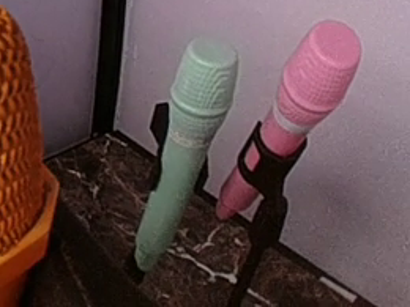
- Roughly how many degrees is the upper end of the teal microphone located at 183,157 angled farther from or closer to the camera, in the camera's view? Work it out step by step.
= Ends: upper 216,41; lower 140,270
Axis, lower to upper (right, down, forward): (0.23, -0.70, -0.68)
Result: 46 degrees closer to the camera
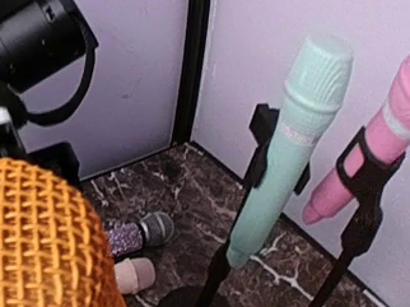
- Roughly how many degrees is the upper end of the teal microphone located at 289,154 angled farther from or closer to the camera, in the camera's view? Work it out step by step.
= Ends: upper 333,36; lower 231,266
Axis, lower to upper (right, down, forward): (0.22, -0.71, -0.67)
Result: 41 degrees closer to the camera
